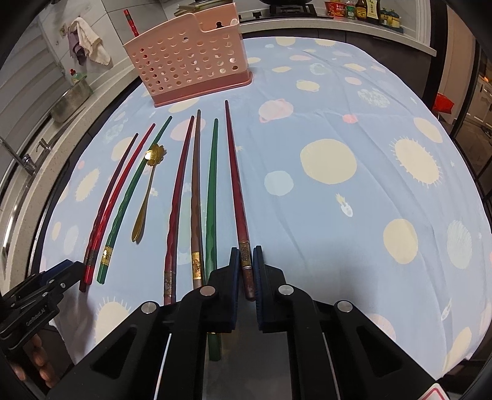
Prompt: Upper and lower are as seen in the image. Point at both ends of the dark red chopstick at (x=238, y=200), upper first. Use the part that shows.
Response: (x=226, y=100) and (x=251, y=301)

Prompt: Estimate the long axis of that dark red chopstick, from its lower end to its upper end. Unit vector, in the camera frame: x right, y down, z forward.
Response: [-0.12, -0.83, 0.54]

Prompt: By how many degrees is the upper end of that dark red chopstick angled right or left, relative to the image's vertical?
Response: 7 deg left

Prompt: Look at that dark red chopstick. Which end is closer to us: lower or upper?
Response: The lower end

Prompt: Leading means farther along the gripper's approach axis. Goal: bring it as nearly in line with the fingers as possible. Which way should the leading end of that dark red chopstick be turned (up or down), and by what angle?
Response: Turn it 44 deg down

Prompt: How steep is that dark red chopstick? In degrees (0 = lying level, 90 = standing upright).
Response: 0 deg

